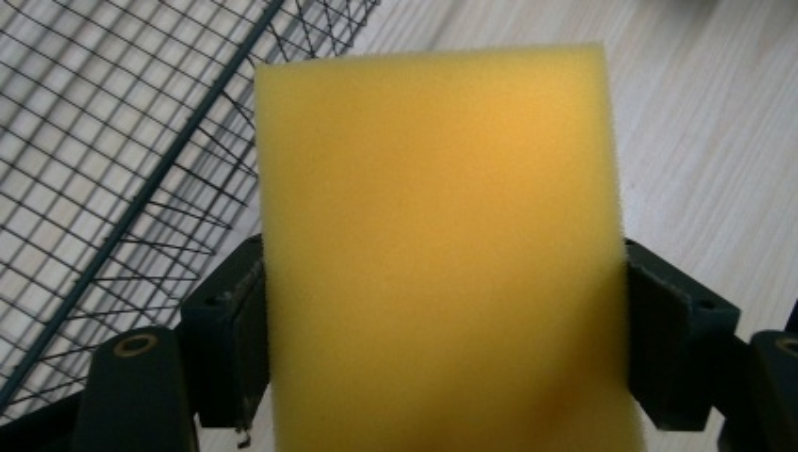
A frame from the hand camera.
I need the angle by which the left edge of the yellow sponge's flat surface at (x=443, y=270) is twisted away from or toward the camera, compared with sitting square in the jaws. 1 degree toward the camera
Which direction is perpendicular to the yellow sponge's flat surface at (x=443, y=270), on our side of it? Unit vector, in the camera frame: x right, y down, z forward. (0.01, -0.01, -1.00)
